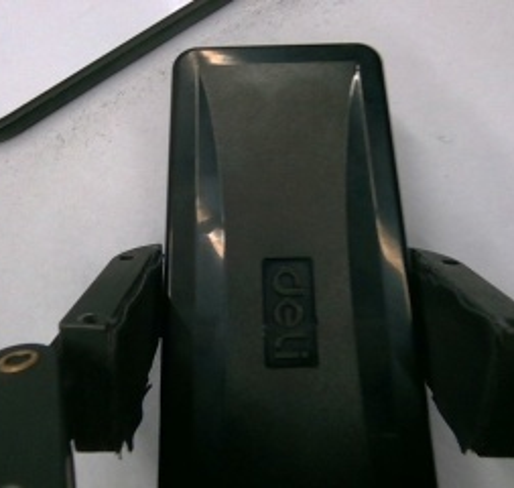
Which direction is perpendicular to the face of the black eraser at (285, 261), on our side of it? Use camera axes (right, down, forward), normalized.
(0.00, -0.22, -0.97)
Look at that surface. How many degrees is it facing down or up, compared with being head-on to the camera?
11 degrees up
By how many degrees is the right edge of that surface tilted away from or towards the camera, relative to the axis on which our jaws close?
3 degrees towards the camera
